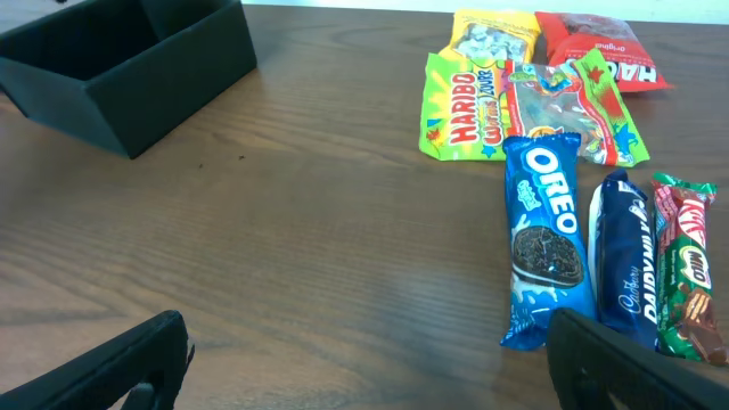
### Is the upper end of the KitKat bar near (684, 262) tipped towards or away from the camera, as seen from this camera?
Away from the camera.

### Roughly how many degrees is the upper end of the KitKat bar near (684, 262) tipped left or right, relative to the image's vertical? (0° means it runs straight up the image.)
Left by 2°.

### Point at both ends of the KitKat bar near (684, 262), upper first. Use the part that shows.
(681, 172) and (687, 359)

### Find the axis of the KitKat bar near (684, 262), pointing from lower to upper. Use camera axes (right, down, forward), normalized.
(0.45, -0.72, 0.53)

